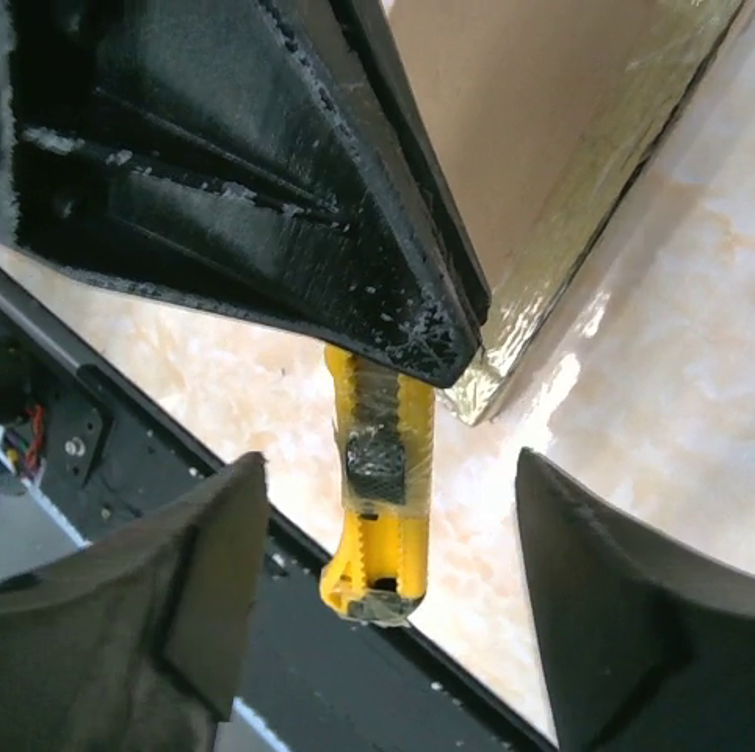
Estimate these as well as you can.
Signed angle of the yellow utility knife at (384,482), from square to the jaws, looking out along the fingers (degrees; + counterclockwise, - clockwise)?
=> -2
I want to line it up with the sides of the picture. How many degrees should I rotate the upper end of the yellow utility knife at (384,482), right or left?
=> turn it left by 3°
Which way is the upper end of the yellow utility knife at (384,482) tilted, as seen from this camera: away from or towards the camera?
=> towards the camera
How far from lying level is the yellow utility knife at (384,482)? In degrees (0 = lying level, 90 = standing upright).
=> 27°
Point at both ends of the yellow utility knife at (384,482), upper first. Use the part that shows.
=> (390,348) and (378,624)
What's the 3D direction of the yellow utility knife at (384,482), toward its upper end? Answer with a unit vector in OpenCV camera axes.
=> [0.02, -0.76, -0.65]
